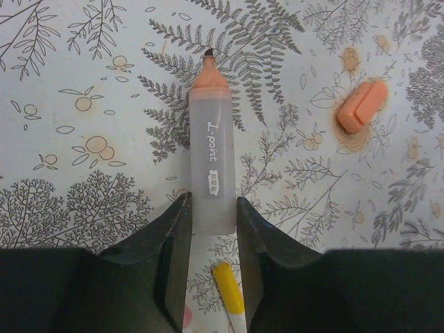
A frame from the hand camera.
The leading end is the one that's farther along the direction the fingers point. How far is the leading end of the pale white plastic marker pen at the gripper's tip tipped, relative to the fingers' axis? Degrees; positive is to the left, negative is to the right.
1
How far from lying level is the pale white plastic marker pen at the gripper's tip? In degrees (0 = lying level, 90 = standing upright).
2 degrees
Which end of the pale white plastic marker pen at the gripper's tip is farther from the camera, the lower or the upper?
the upper end
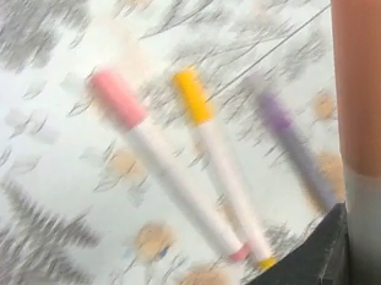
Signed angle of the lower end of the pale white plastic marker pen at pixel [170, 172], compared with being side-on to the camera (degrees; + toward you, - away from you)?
-7
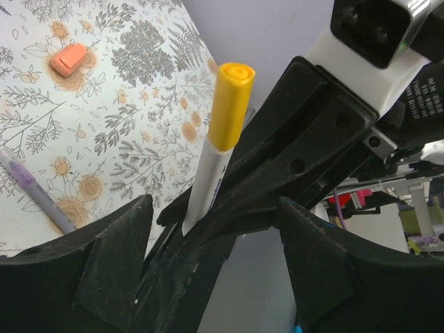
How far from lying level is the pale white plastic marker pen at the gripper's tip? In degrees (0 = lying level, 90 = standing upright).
47 degrees
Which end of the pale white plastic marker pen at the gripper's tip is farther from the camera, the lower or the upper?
the lower end
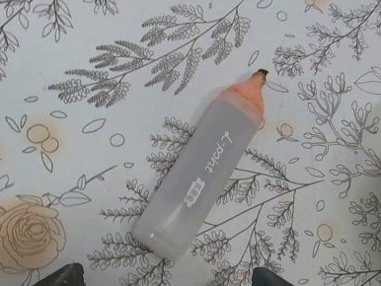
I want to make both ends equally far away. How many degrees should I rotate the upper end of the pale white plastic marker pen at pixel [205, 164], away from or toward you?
turn it toward me by 24 degrees
